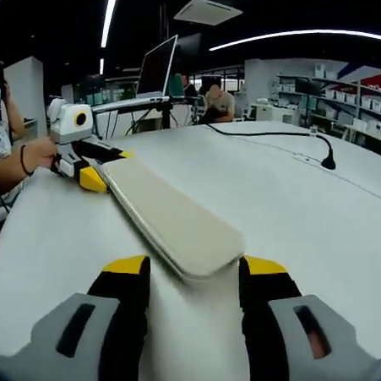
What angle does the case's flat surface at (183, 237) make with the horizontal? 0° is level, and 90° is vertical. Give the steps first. Normal (right, down, forward): [-0.08, -0.84, -0.54]
Up: [-0.01, -0.87, -0.50]
Result: 5°
